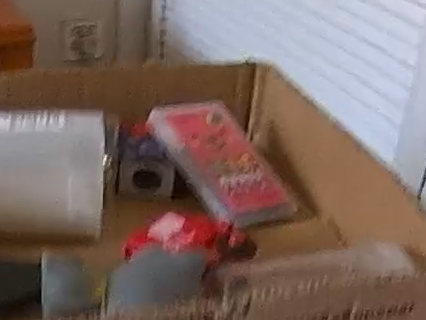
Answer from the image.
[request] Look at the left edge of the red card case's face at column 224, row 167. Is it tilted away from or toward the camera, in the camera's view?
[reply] Toward.
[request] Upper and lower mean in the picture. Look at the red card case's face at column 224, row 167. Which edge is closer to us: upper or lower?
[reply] Lower.
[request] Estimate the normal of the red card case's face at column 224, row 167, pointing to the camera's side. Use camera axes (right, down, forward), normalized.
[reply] (0.40, -0.67, -0.62)
